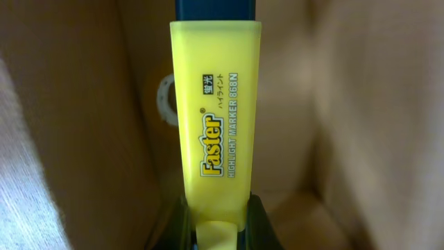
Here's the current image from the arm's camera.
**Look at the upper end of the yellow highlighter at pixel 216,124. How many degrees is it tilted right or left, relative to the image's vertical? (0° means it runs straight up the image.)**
2° left

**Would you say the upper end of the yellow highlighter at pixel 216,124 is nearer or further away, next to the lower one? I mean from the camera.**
Nearer

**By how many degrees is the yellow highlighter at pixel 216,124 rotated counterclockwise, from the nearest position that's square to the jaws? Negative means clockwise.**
2

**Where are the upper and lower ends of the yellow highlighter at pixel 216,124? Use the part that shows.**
211,0 and 221,249

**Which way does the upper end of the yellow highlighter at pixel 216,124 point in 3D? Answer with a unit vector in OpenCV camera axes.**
(-0.03, -0.94, -0.33)

